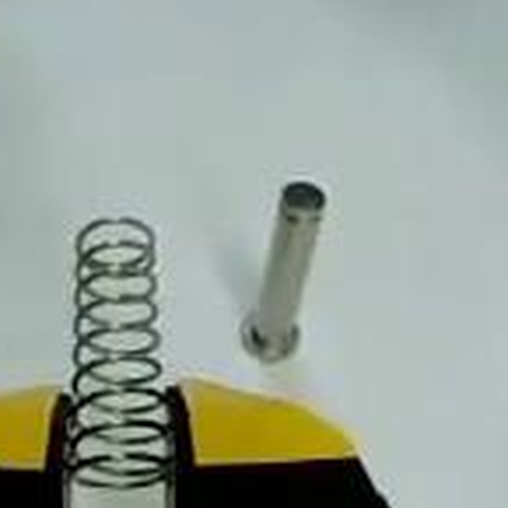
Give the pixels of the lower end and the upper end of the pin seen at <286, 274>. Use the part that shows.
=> <263, 367> and <307, 181>
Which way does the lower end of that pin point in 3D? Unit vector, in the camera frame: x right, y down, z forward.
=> x=-0.11, y=0.67, z=0.73
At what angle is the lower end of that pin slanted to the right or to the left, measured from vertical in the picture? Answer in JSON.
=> {"direction": "left", "degrees": 13}
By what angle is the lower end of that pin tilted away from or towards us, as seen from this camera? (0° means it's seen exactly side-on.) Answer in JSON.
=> {"direction": "away", "degrees": 49}
